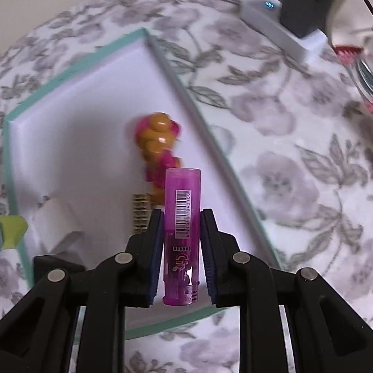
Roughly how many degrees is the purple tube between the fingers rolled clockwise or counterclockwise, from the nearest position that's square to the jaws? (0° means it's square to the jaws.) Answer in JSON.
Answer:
{"direction": "clockwise", "degrees": 1}
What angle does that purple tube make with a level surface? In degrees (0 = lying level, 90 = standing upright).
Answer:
5 degrees
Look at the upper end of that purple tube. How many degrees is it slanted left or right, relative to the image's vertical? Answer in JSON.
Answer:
{"direction": "right", "degrees": 2}
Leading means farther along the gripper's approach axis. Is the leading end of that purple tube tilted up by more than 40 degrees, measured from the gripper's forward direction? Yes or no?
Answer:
Yes
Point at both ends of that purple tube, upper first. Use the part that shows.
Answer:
(183, 168) and (180, 305)
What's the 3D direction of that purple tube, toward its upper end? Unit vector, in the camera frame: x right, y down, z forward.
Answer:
x=0.02, y=-1.00, z=0.08
